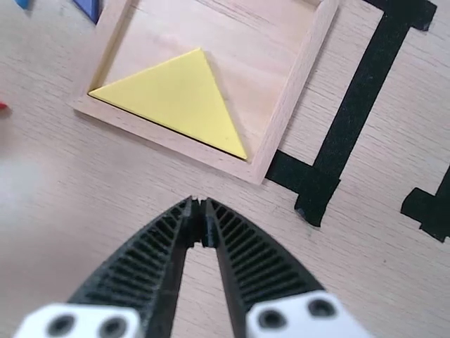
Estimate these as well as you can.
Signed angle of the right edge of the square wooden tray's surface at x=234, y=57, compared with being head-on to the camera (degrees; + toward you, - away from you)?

-6

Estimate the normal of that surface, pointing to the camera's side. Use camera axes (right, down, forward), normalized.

(0.06, 0.05, -1.00)

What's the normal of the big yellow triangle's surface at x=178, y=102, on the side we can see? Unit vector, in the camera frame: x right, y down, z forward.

(0.06, 0.07, -1.00)

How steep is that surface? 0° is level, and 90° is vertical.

1°

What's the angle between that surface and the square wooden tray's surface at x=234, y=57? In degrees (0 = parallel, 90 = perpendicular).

1°

